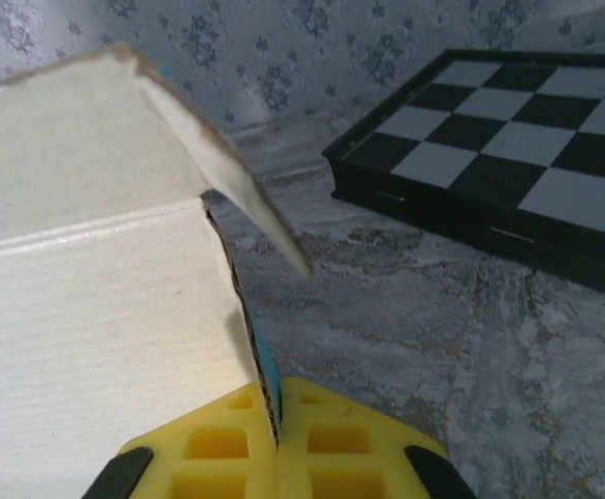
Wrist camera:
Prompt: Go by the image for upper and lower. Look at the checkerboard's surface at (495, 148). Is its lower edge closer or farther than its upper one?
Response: Closer

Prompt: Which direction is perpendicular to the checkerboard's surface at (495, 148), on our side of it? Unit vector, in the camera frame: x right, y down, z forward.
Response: (-0.23, -0.69, -0.68)

